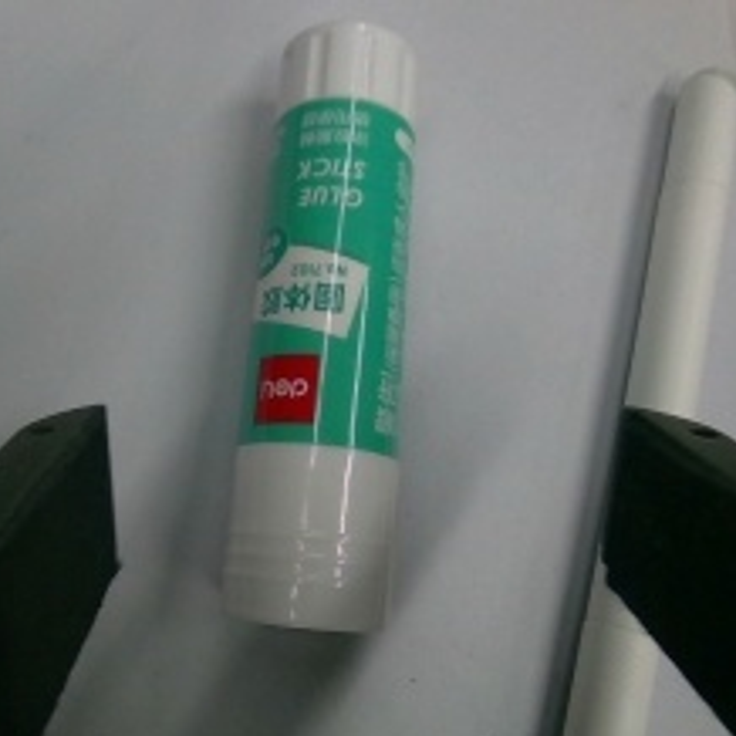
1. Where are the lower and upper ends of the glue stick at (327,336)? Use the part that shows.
(299,626) and (356,24)
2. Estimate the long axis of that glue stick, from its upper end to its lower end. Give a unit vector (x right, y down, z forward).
[-0.08, 0.97, -0.22]
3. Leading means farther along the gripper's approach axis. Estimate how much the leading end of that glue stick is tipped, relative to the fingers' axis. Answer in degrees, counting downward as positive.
-63
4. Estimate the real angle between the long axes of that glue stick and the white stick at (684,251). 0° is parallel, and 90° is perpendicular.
11°
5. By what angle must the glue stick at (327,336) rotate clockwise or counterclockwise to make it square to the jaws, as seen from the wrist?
turn it 6° CCW
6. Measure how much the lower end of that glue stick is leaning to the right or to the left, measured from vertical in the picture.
5° left
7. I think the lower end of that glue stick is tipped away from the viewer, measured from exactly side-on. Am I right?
no
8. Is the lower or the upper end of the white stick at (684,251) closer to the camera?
lower
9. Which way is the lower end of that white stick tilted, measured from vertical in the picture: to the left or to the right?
left
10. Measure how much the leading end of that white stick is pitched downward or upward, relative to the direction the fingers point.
60° up
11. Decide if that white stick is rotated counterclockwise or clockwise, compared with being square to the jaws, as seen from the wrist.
CW
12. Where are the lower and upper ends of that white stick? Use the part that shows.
(656,413) and (715,72)
